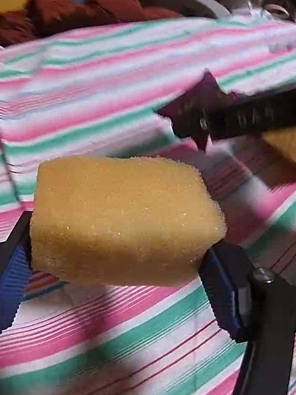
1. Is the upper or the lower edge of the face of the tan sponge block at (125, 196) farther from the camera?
upper
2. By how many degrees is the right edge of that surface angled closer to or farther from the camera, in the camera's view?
6 degrees farther
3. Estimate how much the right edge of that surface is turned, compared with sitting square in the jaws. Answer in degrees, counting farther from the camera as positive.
2
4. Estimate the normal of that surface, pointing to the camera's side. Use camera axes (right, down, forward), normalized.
(0.12, -0.72, -0.69)
